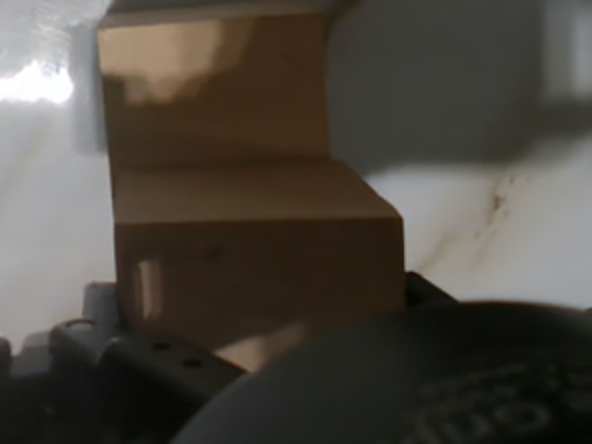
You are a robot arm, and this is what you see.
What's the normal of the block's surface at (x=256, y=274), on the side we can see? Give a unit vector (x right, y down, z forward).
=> x=0.12, y=0.24, z=-0.96
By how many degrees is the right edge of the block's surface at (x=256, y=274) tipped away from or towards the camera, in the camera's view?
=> 5 degrees away from the camera.
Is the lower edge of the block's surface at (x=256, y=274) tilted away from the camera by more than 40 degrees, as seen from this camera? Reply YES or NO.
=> NO
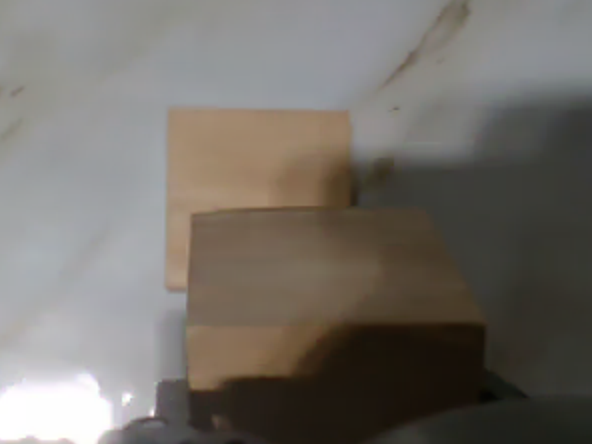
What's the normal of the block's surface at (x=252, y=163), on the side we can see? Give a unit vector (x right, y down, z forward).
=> x=0.13, y=-0.09, z=-0.99
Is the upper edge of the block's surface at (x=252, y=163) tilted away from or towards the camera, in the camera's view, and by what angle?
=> 9 degrees away from the camera.
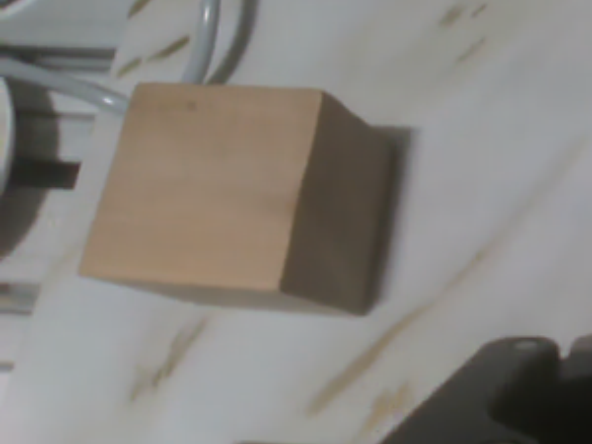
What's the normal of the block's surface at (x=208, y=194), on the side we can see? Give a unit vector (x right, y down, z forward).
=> x=-0.45, y=-0.25, z=-0.86
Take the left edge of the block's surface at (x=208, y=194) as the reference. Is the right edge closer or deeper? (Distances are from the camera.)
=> Closer.
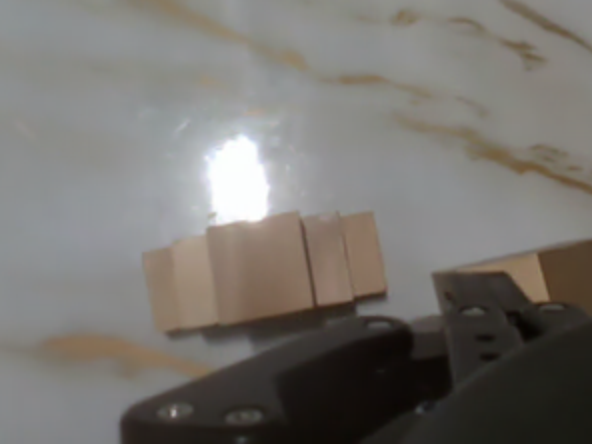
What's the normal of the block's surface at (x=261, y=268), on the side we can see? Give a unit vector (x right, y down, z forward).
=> x=0.01, y=-0.08, z=-1.00
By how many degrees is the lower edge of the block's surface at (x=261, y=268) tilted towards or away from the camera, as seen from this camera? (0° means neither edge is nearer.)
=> 2 degrees towards the camera.
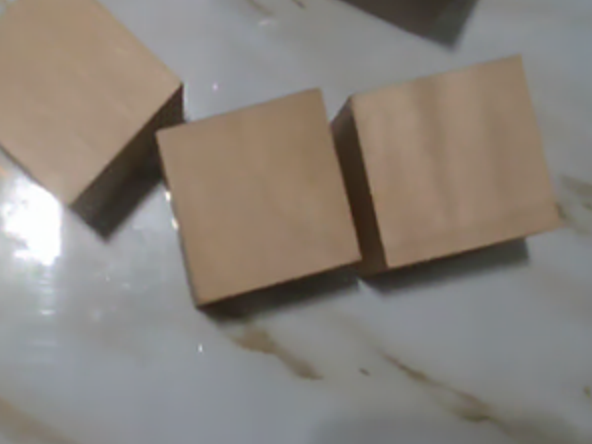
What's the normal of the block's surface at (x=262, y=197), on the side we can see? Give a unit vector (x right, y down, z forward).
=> x=0.14, y=-0.12, z=-0.98
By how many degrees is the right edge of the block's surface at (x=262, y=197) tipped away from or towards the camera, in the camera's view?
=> 6 degrees away from the camera.
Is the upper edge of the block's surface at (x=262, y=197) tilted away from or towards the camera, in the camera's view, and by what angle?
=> 8 degrees away from the camera.
